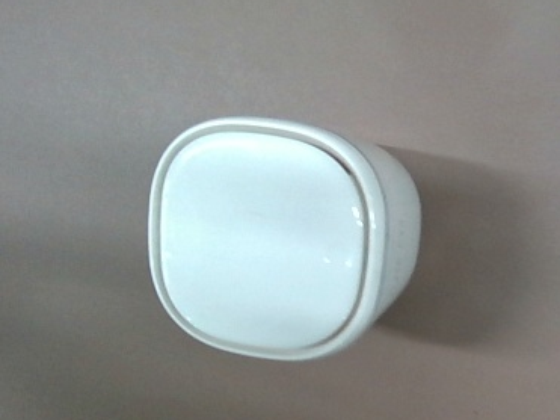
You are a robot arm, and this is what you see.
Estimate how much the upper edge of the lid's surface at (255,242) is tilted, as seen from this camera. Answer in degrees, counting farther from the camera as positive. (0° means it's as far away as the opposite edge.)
-7

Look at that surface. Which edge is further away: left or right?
left

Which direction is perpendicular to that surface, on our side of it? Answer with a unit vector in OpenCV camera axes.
(-0.41, 0.06, -0.91)

